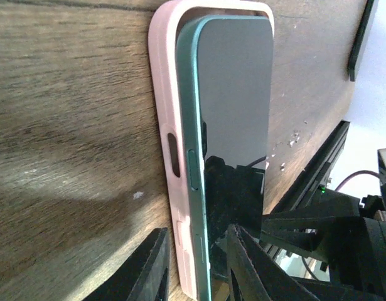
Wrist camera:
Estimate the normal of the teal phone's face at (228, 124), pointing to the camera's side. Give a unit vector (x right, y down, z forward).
(0.78, 0.20, -0.60)
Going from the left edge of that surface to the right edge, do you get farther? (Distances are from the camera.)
yes
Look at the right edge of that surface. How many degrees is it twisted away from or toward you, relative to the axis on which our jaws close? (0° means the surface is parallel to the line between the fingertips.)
52 deg away from me
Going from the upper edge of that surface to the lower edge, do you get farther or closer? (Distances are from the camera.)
farther
